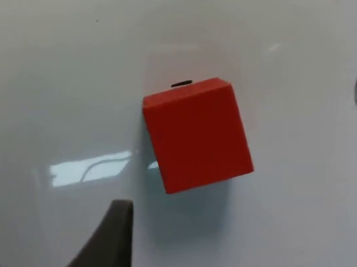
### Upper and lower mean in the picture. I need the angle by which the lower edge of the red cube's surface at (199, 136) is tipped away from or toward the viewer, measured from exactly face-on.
away by 11 degrees

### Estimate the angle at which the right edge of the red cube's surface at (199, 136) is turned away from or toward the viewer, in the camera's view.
away by 6 degrees

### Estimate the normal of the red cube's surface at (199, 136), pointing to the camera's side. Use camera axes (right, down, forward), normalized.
x=0.06, y=0.18, z=-0.98

